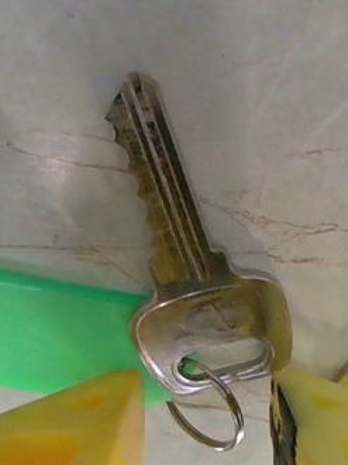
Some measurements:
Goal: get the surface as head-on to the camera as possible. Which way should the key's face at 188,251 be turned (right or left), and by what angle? turn it right by 7 degrees
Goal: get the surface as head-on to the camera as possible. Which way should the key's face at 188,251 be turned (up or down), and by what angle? turn it up by 30 degrees
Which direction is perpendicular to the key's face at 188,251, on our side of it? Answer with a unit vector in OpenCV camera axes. x=-0.12, y=0.46, z=-0.88
